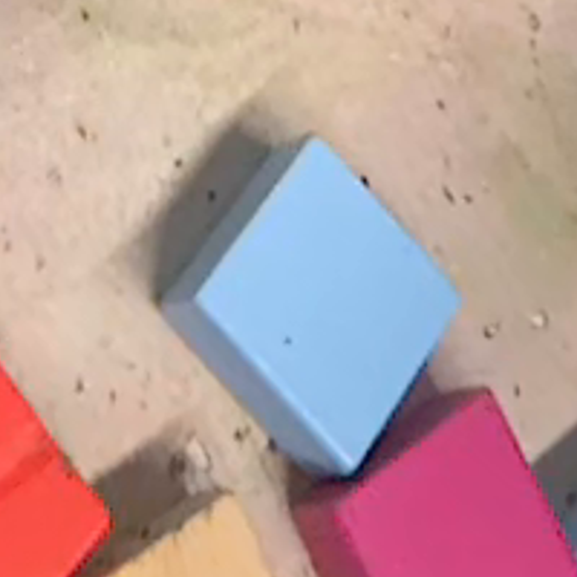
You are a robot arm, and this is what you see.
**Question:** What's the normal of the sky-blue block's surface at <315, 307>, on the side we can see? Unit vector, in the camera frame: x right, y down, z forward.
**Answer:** [0.40, -0.11, -0.91]

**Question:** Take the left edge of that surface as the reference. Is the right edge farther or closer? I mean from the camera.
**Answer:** farther

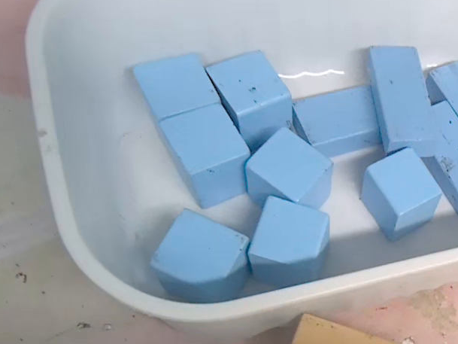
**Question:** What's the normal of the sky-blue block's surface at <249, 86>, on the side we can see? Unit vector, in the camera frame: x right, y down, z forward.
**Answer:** [-0.16, -0.54, -0.83]

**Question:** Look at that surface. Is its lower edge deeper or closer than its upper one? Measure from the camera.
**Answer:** closer

